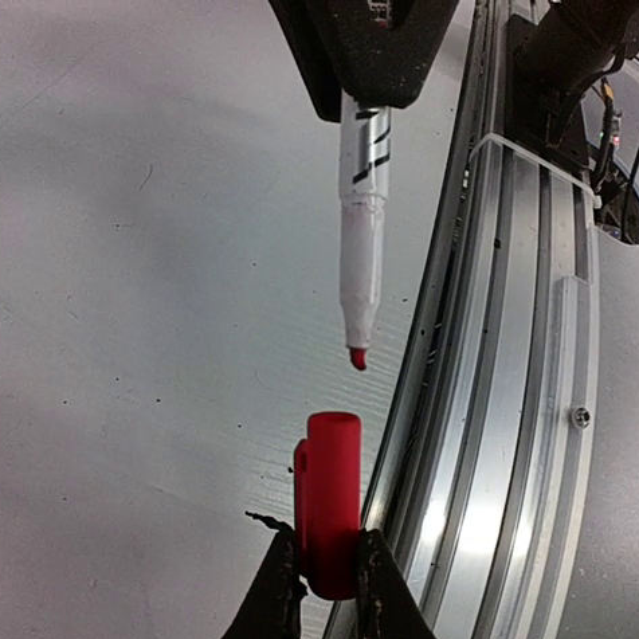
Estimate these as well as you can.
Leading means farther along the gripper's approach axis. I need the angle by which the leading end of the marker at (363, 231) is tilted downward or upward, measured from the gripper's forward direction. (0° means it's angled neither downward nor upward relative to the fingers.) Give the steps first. Ends: upper (365, 93); lower (359, 369)
Axis, lower to upper (right, down, forward): [0.02, -0.99, -0.13]
Fingers: [0.03, -0.44, 0.90]
Result: upward by 71 degrees
